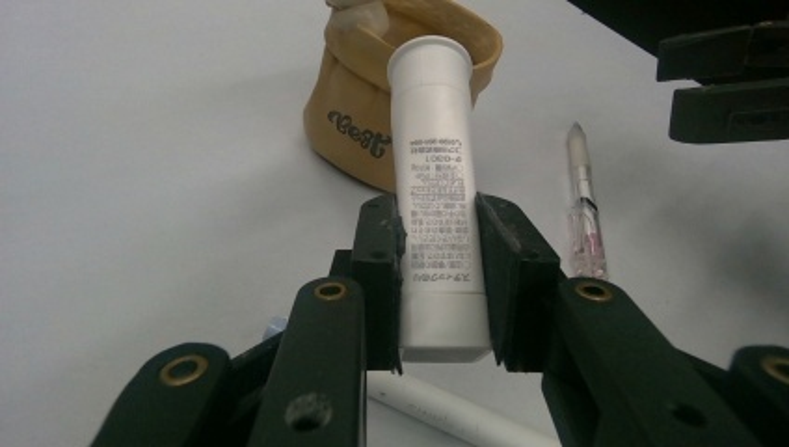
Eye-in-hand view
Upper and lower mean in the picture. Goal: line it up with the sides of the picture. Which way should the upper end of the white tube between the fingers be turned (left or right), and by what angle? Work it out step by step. Ends: upper [425, 36]; lower [448, 361]
Result: turn it right by 4 degrees
